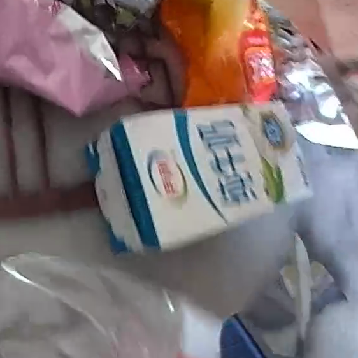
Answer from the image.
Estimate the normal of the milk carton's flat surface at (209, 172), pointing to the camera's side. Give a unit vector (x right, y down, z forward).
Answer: (0.59, -0.24, -0.77)
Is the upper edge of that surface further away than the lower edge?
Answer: yes
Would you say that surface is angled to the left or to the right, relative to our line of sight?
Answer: right
